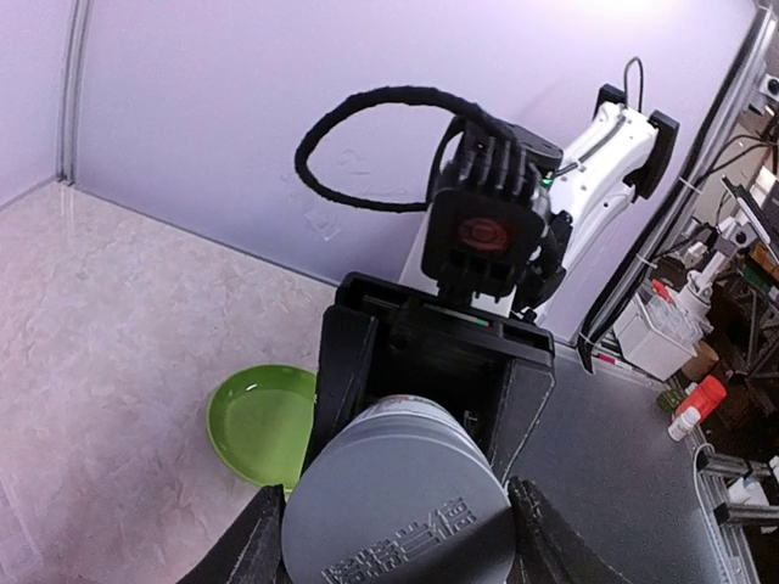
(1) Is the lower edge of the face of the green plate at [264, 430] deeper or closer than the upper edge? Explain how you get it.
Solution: Normal (right, down, forward): [0.36, -0.76, -0.55]
Result: Closer
